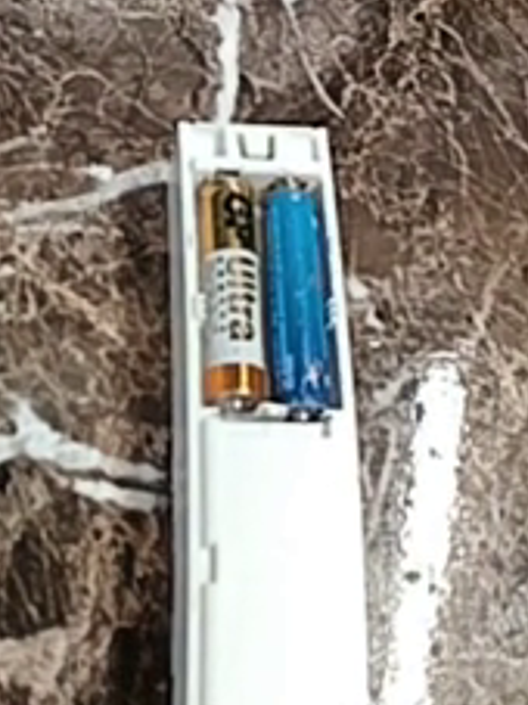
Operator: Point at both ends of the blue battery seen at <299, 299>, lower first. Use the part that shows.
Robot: <306, 415> and <289, 183>
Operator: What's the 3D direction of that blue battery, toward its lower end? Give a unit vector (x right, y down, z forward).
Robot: x=0.05, y=0.92, z=-0.38
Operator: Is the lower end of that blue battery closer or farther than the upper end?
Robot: Closer
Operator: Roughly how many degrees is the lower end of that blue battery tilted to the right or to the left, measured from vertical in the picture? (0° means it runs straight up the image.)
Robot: 4° to the right
